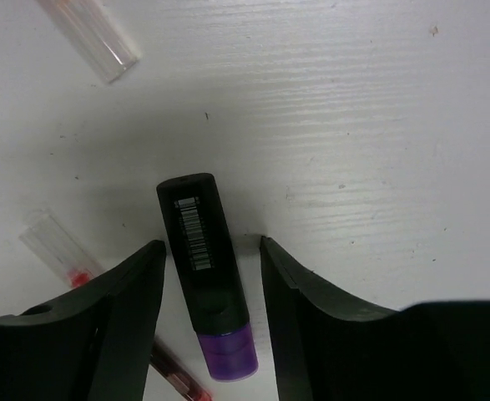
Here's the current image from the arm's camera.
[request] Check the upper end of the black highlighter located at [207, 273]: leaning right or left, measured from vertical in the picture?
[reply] Left.
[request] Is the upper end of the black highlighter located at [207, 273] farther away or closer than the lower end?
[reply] Closer.
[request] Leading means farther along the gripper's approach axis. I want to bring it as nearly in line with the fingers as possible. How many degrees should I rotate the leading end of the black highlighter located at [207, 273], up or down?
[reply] Turn it down by 54°.
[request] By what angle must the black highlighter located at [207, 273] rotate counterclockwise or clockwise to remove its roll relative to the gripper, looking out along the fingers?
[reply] Turn it clockwise by 15°.
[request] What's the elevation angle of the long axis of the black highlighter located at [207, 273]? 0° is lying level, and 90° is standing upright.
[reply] 10°.
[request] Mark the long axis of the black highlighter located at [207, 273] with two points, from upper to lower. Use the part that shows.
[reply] [182, 176] and [235, 380]
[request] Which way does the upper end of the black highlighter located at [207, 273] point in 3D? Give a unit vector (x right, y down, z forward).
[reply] x=-0.21, y=-0.95, z=-0.25
